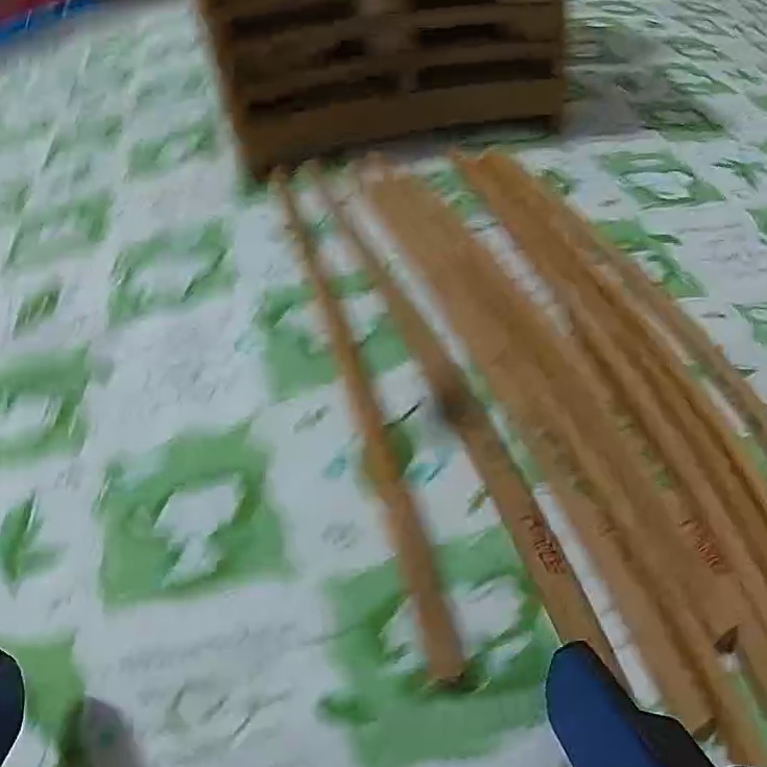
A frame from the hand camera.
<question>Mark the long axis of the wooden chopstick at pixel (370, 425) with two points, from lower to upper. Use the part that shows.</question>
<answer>(454, 682) and (276, 172)</answer>
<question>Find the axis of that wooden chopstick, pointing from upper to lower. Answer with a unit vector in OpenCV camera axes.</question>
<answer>x=0.27, y=0.70, z=-0.66</answer>
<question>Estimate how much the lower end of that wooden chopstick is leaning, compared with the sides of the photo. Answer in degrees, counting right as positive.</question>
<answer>19</answer>
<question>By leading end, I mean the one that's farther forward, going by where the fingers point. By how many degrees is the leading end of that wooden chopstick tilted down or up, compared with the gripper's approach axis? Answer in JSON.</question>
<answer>{"direction": "up", "degrees": 38}</answer>
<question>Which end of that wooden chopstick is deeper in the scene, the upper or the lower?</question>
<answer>the upper end</answer>
